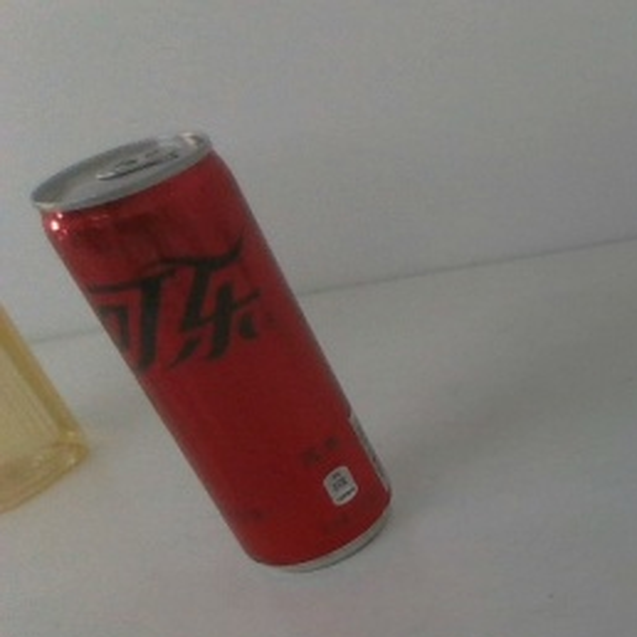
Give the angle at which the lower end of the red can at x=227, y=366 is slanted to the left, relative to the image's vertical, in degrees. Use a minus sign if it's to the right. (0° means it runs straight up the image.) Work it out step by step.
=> Ends: lower x=333, y=562; upper x=113, y=150
Result: -28
